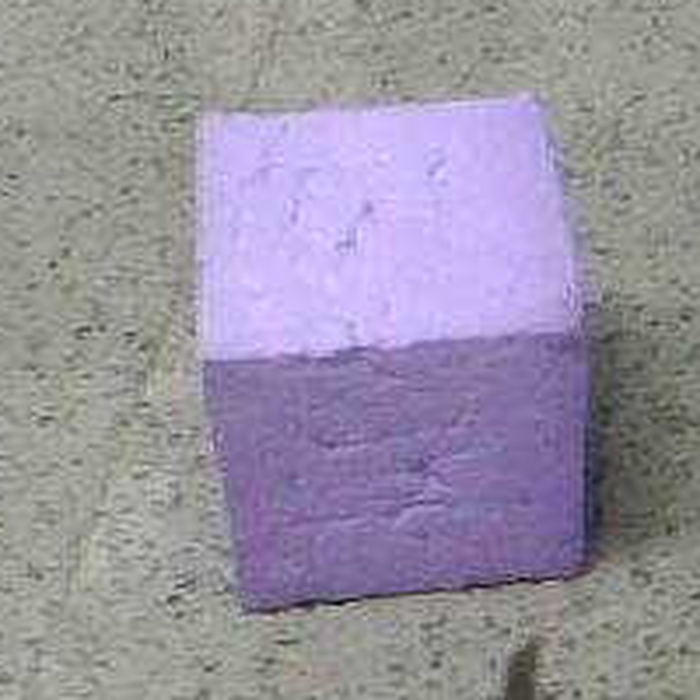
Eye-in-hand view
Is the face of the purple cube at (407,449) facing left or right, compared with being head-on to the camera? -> right
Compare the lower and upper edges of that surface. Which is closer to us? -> the upper edge
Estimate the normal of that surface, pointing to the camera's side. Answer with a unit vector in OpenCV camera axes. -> (0.07, 0.66, -0.74)
